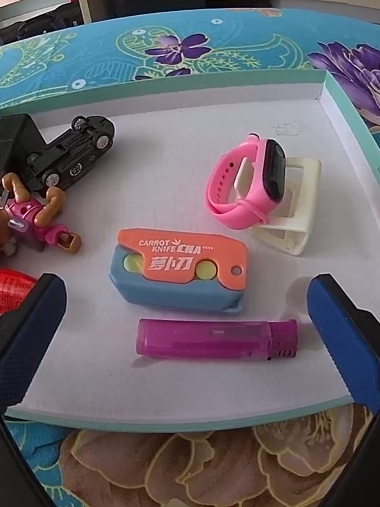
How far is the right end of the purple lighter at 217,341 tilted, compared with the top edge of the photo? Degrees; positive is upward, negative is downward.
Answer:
-1
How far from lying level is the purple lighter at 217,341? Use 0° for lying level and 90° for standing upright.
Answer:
2°.
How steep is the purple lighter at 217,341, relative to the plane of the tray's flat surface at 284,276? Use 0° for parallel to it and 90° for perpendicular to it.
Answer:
1°.
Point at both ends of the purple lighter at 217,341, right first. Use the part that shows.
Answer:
297,340 and 137,336
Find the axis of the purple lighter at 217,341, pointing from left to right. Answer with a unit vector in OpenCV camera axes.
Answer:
(0.99, 0.02, -0.10)
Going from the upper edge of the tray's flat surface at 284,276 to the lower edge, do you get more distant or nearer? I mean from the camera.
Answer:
Nearer.
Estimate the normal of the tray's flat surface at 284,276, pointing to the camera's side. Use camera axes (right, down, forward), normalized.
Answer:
(-0.06, -0.41, -0.91)
